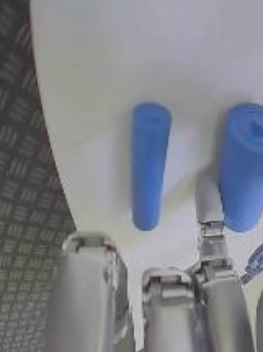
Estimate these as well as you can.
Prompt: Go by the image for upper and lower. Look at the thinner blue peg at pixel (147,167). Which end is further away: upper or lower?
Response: lower

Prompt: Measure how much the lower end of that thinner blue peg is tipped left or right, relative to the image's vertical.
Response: left by 4°

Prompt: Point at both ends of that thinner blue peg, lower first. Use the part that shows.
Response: (145,230) and (153,103)

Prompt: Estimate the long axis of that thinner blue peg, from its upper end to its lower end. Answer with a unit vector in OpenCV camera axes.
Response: (0.00, 0.75, 0.66)

